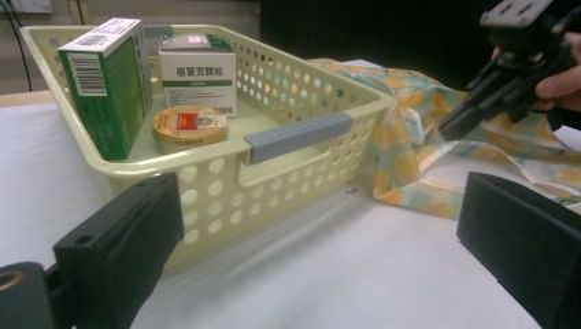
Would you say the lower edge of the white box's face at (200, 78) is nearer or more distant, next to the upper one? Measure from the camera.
More distant
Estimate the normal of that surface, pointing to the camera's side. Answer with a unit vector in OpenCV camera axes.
[0.30, 0.55, -0.78]
